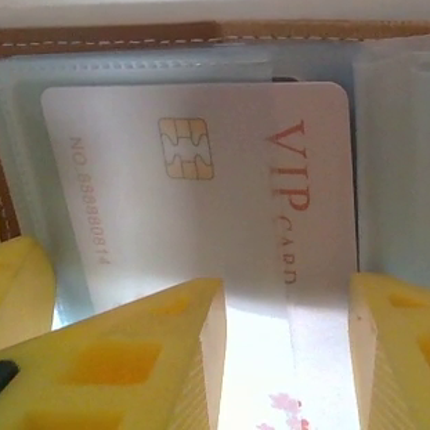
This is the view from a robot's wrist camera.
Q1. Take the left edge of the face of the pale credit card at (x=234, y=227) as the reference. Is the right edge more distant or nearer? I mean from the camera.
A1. Nearer.

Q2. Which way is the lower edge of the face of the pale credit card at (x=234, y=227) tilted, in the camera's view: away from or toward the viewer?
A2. Away.

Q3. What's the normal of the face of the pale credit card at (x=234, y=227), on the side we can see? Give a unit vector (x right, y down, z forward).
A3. (-0.35, 0.53, -0.78)

